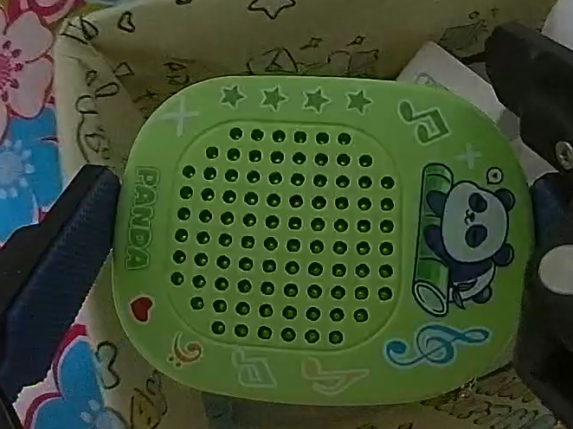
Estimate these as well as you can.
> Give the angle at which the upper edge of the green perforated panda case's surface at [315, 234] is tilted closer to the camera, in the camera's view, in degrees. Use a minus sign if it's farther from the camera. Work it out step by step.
Normal (right, down, forward): (-0.08, -0.15, -0.98)
Result: -7
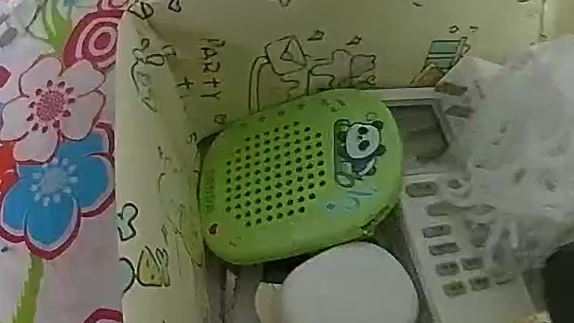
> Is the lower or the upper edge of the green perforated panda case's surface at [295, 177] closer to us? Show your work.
Normal (right, down, forward): (-0.41, -0.49, -0.77)
Result: The lower edge
